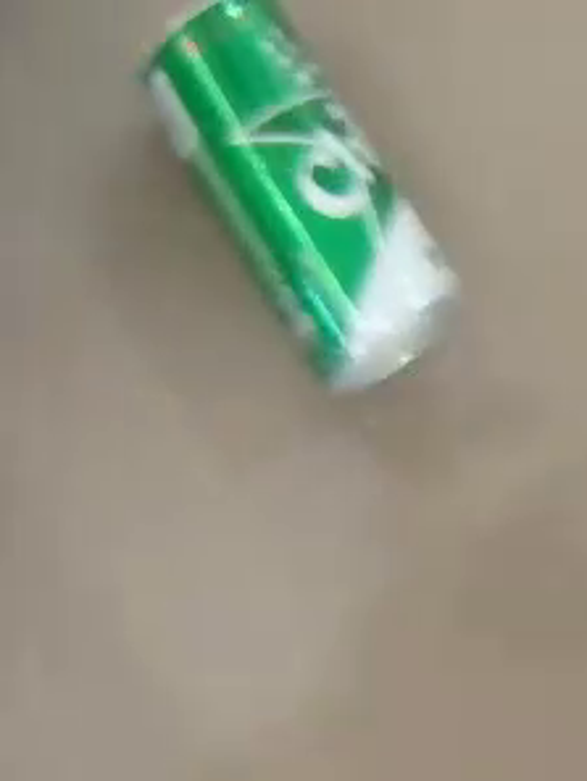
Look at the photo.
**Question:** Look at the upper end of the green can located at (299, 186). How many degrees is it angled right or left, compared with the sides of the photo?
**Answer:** 32° left

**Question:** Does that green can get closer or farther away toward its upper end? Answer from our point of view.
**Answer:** farther away

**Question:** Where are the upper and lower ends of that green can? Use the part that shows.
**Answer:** (196, 10) and (413, 361)

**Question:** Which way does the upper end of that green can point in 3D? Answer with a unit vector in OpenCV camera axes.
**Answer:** x=-0.57, y=-0.80, z=0.17

